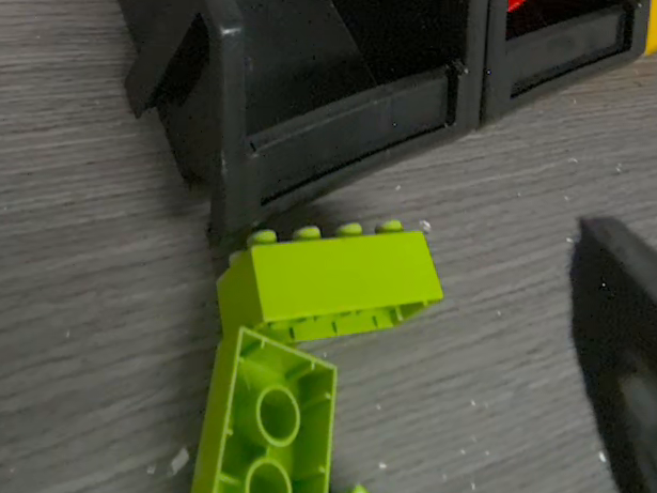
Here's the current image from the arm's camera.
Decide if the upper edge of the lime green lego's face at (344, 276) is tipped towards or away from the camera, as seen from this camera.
Away
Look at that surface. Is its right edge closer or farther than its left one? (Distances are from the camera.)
Farther
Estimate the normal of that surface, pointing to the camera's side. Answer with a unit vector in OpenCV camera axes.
x=0.45, y=-0.32, z=-0.84
